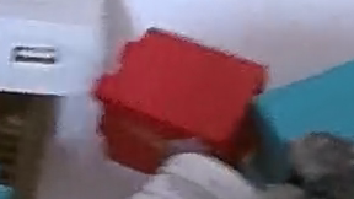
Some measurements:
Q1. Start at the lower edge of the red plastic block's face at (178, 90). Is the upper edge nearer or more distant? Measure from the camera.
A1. More distant.

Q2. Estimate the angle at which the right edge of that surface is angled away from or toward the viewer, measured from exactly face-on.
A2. 4 deg toward the viewer.

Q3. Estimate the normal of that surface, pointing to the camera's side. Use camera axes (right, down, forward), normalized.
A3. [-0.05, -0.61, -0.79]

